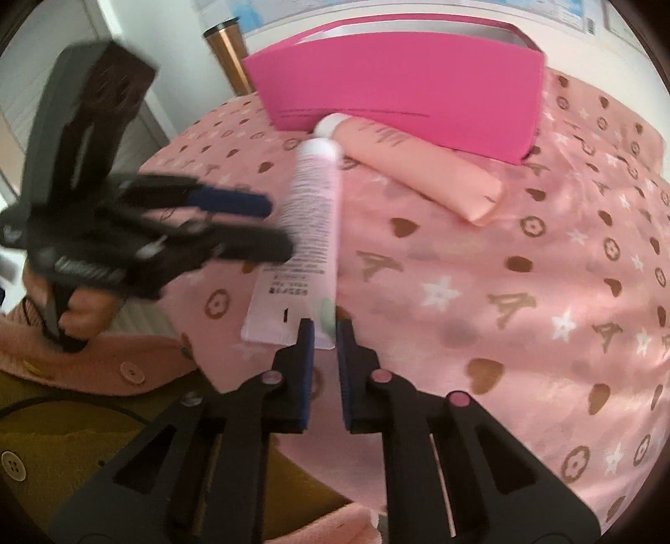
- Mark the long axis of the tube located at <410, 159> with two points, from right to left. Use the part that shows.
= <496, 208> and <317, 122>
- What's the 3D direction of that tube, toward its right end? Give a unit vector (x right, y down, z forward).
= (0.72, 0.57, -0.40)
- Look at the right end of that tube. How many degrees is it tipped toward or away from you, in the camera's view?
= Toward me by 26 degrees
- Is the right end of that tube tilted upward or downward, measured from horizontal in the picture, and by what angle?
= Downward by 26 degrees
